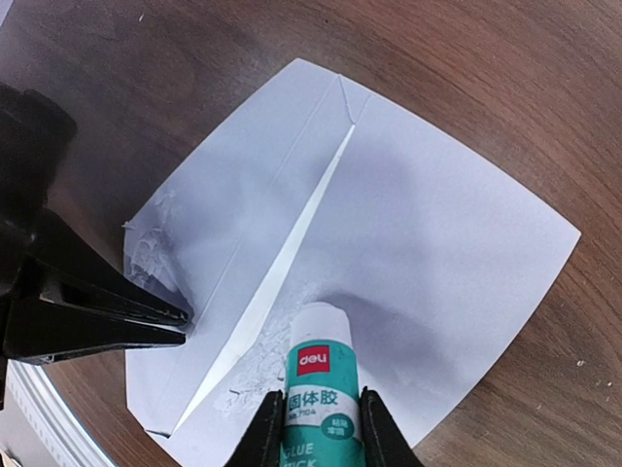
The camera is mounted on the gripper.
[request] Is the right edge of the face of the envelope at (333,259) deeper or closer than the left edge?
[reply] Closer.
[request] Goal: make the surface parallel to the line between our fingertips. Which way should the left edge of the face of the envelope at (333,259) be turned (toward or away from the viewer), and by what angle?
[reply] Turn it toward the viewer by 16 degrees.
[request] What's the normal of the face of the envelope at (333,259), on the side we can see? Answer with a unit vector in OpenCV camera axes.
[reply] (-0.30, 0.06, -0.95)
